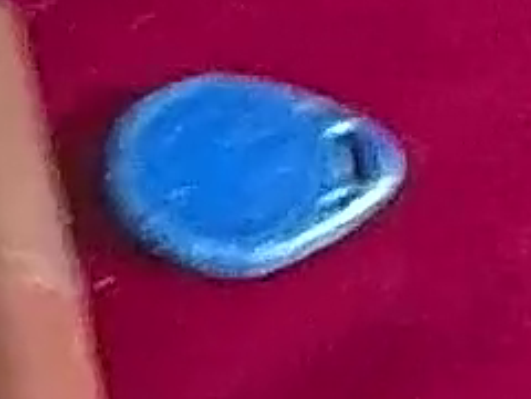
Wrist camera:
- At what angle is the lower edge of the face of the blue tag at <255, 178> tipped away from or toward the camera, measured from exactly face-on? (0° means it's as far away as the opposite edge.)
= toward the camera by 32°
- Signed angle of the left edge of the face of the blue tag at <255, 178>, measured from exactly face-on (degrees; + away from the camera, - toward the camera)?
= -7
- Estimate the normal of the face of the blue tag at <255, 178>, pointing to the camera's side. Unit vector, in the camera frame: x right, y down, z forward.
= x=0.11, y=-0.52, z=-0.85
